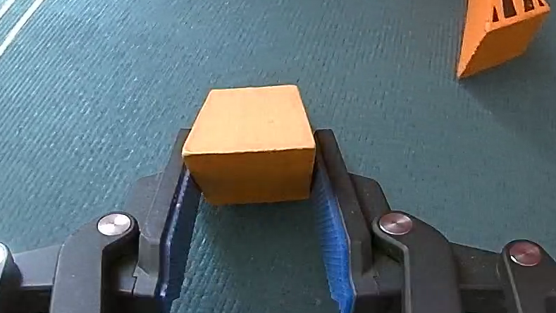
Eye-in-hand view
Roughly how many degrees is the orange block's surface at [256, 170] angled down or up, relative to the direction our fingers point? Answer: Down by 24°.
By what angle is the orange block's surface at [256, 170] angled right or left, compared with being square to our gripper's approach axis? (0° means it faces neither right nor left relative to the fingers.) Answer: Right by 2°.
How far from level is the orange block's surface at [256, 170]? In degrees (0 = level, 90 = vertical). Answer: 81°.
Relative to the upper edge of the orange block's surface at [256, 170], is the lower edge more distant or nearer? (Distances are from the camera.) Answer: More distant.
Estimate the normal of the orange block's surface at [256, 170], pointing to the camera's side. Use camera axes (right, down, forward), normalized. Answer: x=0.07, y=0.83, z=-0.56
